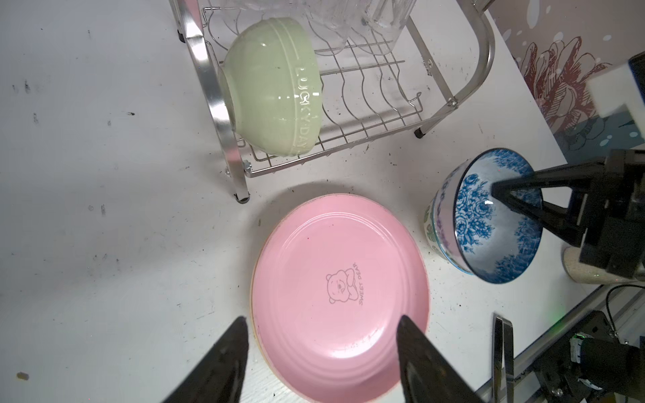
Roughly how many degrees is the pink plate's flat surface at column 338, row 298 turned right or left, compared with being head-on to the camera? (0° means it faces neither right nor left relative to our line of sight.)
Right by 18 degrees
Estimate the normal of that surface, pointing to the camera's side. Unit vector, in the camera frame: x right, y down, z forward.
x=0.24, y=-0.23, z=-0.94
